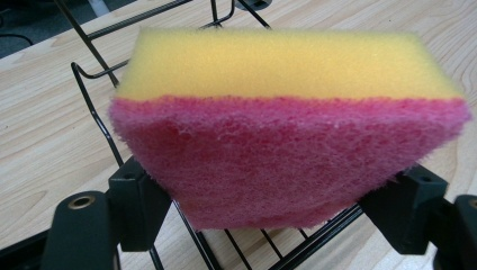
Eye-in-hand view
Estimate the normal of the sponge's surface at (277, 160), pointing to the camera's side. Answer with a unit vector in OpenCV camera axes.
(0.02, 0.86, -0.51)

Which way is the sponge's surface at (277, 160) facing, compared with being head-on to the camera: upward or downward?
down

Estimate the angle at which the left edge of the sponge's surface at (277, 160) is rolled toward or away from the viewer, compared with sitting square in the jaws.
1° toward

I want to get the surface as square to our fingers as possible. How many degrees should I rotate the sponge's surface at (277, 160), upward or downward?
turn it 42° up

